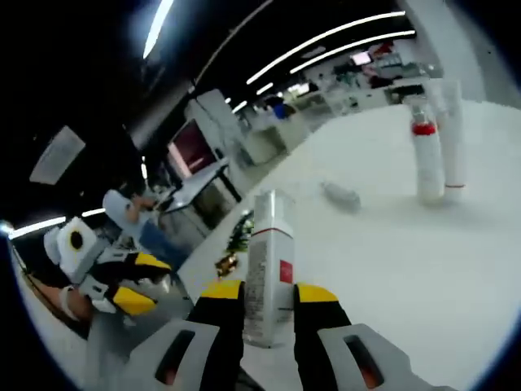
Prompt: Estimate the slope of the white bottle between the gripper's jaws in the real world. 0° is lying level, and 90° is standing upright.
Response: 21°

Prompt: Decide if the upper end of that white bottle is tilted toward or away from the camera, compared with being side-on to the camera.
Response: Away from the camera

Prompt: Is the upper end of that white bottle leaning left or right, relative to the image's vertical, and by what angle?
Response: Right by 3°

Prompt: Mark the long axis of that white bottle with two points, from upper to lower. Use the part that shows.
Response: (275, 190) and (266, 347)

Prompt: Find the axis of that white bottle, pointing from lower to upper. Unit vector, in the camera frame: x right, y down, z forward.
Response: [0.09, -0.80, 0.60]

